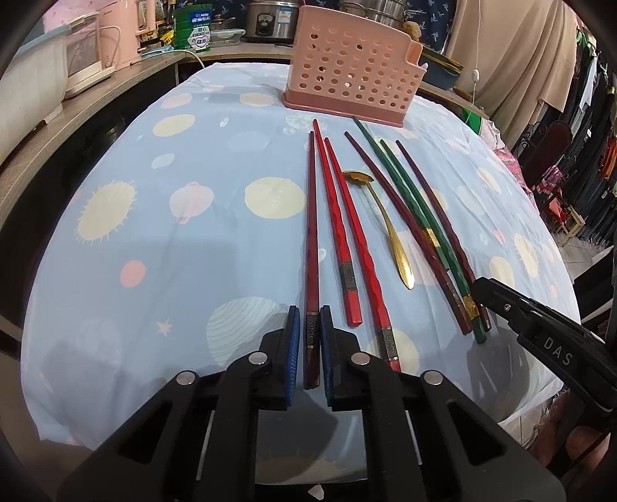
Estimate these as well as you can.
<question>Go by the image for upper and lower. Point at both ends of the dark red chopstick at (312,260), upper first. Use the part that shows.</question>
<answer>(311,131) and (311,389)</answer>
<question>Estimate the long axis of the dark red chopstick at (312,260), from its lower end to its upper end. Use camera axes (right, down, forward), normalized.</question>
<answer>[0.01, -0.83, 0.56]</answer>
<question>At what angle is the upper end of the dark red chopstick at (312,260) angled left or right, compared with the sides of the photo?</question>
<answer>0 degrees.</answer>
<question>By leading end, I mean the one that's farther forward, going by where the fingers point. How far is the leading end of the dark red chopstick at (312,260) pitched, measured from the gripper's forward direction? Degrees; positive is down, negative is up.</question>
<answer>-40</answer>
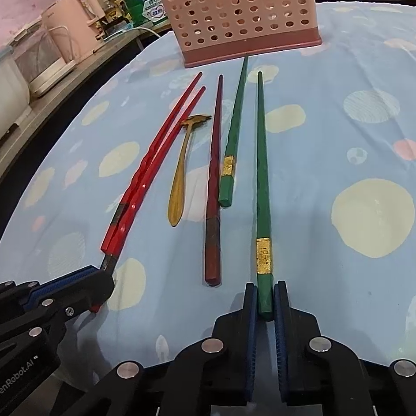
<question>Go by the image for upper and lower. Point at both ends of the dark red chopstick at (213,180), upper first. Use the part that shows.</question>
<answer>(220,75) and (212,286)</answer>
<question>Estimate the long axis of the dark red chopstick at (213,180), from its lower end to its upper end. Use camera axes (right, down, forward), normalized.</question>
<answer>[0.03, -0.77, 0.63]</answer>
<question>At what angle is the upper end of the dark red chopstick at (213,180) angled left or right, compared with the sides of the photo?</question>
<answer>2 degrees right.</answer>
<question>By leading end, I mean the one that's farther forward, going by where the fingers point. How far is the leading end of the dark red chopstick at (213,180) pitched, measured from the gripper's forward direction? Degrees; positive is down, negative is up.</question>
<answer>-40</answer>
